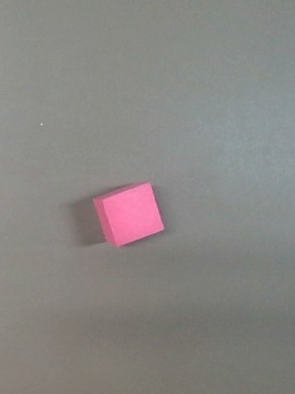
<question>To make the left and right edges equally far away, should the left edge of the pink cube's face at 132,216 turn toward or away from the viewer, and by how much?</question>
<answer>turn it away from the viewer by 12 deg</answer>
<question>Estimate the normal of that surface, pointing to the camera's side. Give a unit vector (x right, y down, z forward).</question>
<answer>(0.24, -0.01, -0.97)</answer>
